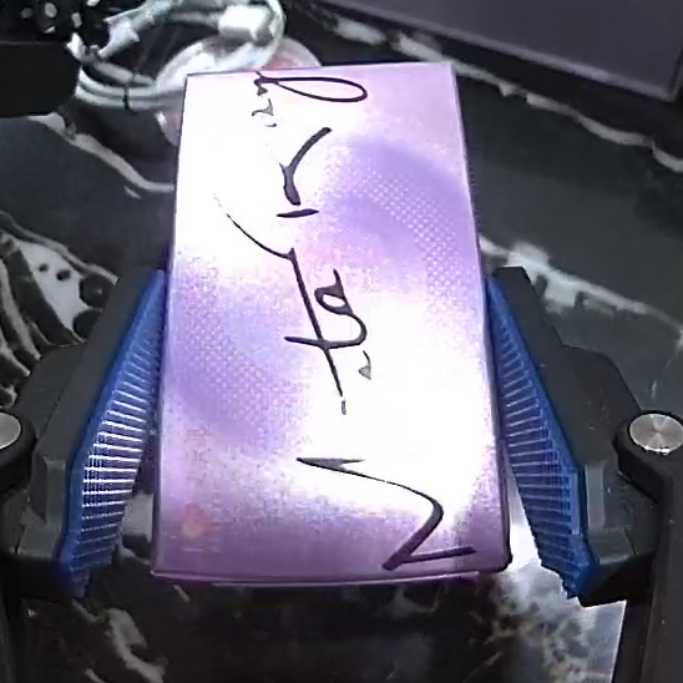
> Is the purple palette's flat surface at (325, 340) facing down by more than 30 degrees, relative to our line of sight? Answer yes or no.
No
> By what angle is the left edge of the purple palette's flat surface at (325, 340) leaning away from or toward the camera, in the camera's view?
3 degrees away
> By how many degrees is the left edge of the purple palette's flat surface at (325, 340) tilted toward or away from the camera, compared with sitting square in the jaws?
3 degrees away
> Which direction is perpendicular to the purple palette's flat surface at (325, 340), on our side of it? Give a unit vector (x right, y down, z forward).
[-0.04, -0.31, -0.95]
